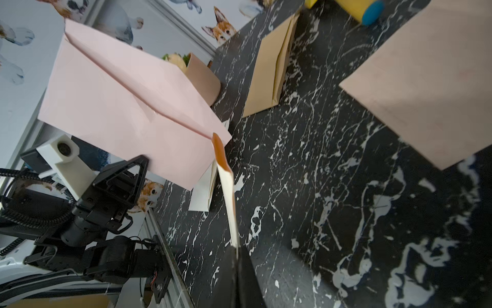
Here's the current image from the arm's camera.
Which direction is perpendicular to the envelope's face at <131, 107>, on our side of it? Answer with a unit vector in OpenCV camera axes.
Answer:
[0.16, 0.48, -0.86]
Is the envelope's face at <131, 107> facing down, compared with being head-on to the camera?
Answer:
Yes
